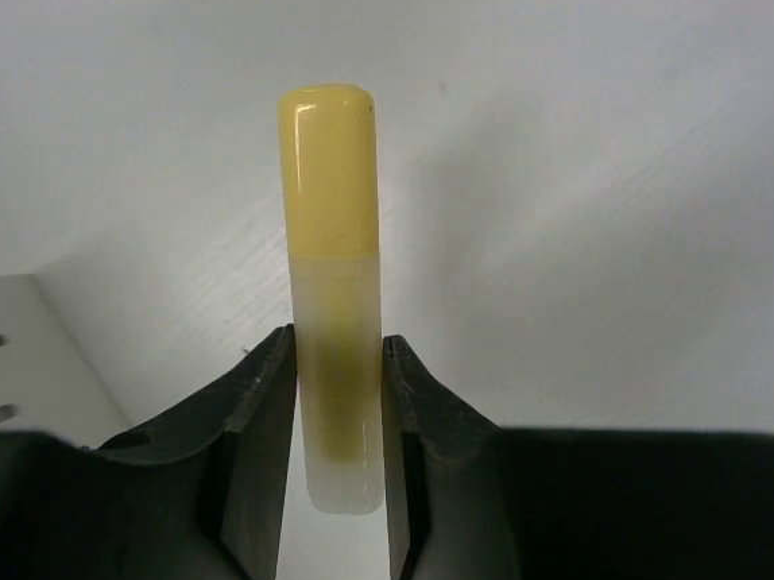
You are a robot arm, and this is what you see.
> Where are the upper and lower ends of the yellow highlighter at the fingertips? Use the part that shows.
(x=331, y=85) and (x=344, y=514)
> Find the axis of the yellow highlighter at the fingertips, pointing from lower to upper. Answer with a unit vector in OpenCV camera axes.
x=0.00, y=-0.96, z=-0.29
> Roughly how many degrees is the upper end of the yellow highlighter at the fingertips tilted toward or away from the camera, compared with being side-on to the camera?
toward the camera by 21 deg
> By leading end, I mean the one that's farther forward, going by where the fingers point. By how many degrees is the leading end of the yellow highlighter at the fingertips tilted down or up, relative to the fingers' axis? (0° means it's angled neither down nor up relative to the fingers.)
up by 55 deg
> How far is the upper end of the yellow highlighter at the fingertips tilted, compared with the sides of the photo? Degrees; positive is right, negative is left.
-2
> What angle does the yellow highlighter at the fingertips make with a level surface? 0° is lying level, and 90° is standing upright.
9 deg
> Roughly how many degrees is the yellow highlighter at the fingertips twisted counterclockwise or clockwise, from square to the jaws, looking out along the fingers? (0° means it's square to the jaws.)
counterclockwise by 1 deg
